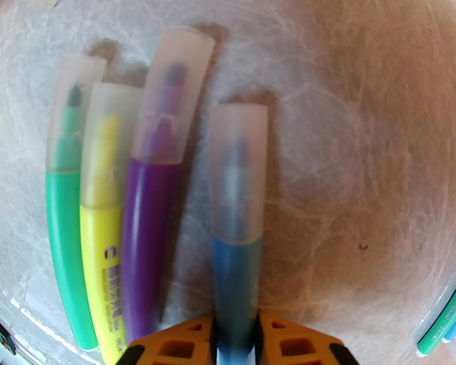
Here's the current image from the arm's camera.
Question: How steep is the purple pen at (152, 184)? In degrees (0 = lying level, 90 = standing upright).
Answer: 4 degrees

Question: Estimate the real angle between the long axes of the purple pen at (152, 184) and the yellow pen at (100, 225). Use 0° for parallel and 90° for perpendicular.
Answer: 3 degrees

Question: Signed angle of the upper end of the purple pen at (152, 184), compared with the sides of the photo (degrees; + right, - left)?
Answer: 10

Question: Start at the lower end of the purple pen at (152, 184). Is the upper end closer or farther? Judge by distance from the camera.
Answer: closer

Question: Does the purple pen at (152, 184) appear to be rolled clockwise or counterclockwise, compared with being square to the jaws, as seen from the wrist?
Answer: clockwise

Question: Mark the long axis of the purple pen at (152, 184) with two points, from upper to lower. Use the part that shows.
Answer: (193, 28) and (139, 344)

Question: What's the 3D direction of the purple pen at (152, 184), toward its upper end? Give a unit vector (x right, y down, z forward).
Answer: (0.24, -0.96, -0.17)

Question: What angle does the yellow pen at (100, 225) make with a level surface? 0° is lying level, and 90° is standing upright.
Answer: 2 degrees

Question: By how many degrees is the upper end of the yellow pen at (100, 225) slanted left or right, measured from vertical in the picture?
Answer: 0 degrees

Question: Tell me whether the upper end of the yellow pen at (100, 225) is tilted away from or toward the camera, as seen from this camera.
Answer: toward

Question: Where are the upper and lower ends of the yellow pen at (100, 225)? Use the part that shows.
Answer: (116, 84) and (117, 364)

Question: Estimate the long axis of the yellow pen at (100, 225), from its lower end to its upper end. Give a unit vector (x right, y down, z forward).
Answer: (0.21, -0.95, -0.21)

